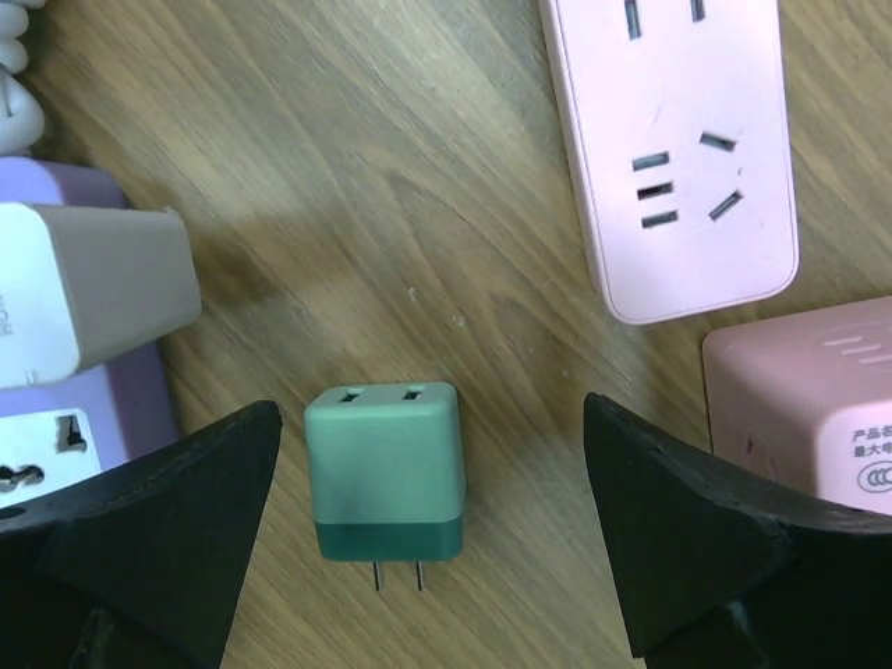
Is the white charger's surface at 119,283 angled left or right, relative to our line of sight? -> right
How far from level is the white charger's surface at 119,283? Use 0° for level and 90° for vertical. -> 85 deg
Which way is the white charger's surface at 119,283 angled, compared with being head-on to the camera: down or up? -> up
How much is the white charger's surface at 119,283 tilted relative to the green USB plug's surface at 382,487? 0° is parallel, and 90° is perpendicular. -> 84 deg
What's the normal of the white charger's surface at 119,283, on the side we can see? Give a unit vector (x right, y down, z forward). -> x=0.99, y=-0.12, z=-0.04
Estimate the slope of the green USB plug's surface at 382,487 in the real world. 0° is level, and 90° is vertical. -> 2 deg
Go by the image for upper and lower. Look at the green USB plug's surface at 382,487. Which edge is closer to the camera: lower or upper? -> upper
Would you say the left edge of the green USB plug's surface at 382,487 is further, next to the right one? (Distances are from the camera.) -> yes
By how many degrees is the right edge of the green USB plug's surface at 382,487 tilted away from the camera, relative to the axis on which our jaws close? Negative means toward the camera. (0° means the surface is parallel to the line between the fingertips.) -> -7
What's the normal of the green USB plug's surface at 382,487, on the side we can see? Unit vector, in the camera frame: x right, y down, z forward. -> x=-0.12, y=0.17, z=-0.98
